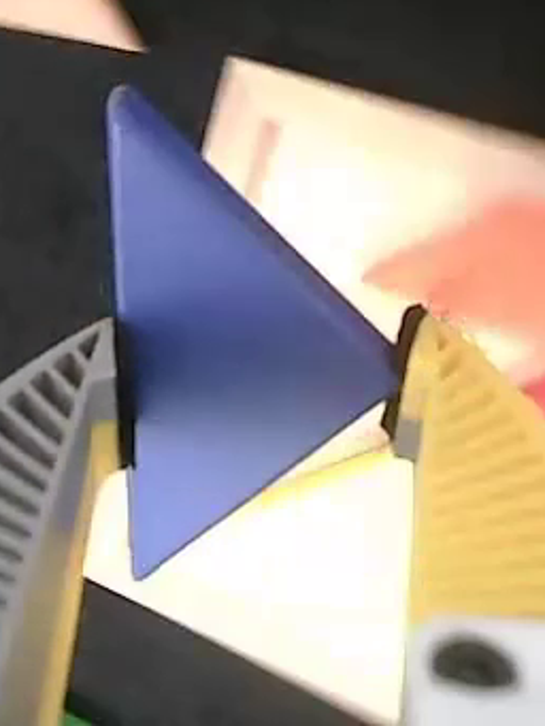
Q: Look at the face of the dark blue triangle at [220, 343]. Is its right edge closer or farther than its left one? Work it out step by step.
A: Normal (right, down, forward): x=-0.14, y=0.54, z=-0.83
Result: closer
